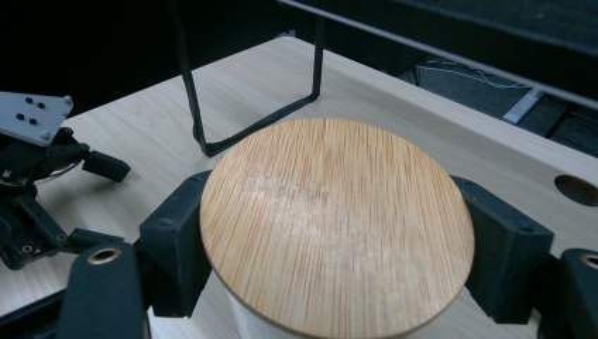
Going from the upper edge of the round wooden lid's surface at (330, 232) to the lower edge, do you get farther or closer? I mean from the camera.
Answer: closer
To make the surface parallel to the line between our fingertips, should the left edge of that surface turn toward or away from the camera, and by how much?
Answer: turn it away from the camera by 2 degrees
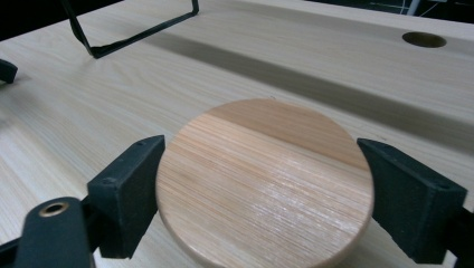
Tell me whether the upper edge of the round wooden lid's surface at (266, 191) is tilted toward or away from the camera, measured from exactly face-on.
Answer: away from the camera
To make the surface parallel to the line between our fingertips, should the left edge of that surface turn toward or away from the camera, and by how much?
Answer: turn it toward the camera by 4 degrees
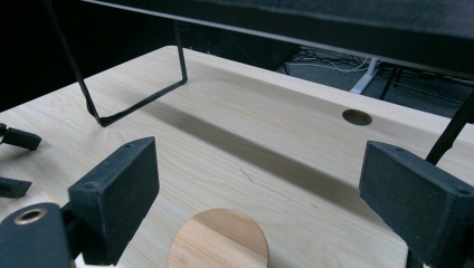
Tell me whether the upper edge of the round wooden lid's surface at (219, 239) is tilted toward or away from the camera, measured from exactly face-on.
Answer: away from the camera
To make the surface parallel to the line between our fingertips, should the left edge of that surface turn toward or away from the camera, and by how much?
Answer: turn it toward the camera by 1 degree
